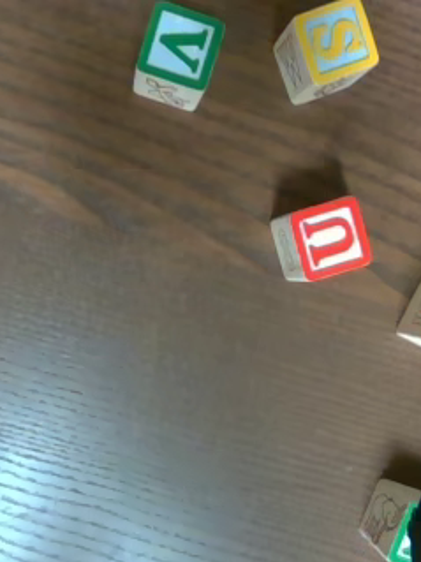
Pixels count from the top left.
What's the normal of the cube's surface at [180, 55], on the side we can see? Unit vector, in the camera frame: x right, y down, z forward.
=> (0.17, 0.01, -0.99)
